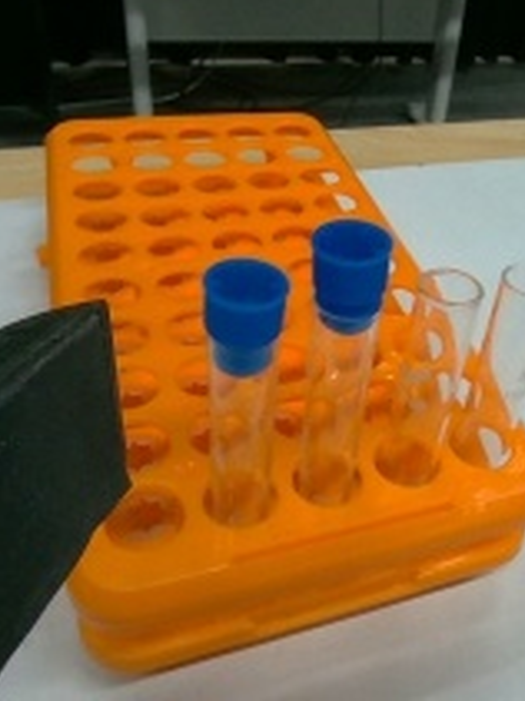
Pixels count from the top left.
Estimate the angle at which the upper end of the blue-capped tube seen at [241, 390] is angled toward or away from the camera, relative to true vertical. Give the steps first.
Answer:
Ends: upper [241, 260]; lower [241, 526]
Axis, lower to upper (right, down, forward): x=0.02, y=-0.67, z=-0.74
Up: x=0.01, y=-0.75, z=-0.67
Result: 6 deg toward.
